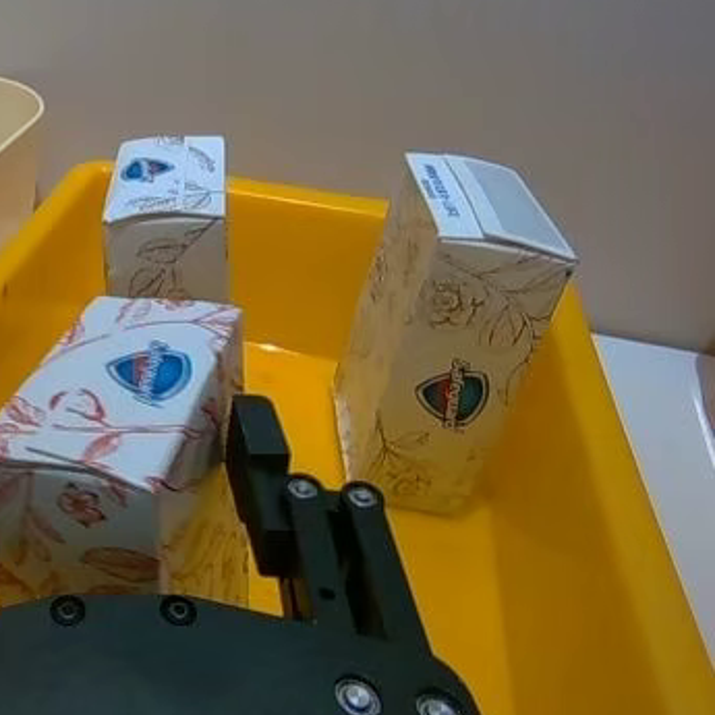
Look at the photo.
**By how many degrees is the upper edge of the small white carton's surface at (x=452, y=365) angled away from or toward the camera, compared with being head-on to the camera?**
35° toward

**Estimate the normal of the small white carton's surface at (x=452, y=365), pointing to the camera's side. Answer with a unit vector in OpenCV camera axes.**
(0.03, 0.57, -0.82)

